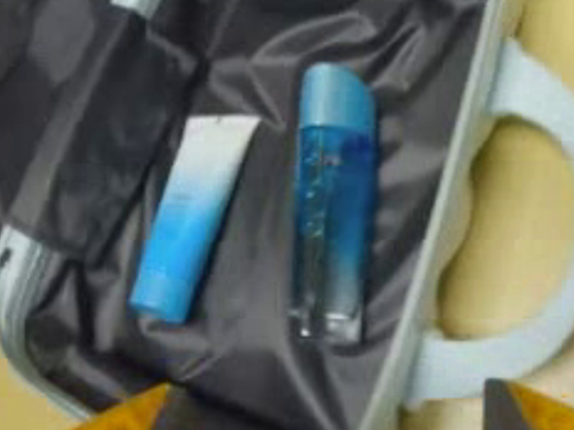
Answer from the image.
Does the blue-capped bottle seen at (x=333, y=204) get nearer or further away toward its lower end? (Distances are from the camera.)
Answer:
Nearer.
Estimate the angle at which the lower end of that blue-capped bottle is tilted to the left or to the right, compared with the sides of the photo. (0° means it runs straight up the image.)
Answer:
Left by 3°.
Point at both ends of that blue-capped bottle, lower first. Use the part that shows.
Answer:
(x=325, y=343) and (x=340, y=65)
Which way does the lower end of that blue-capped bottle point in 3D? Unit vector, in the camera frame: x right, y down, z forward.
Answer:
x=-0.06, y=0.99, z=-0.15
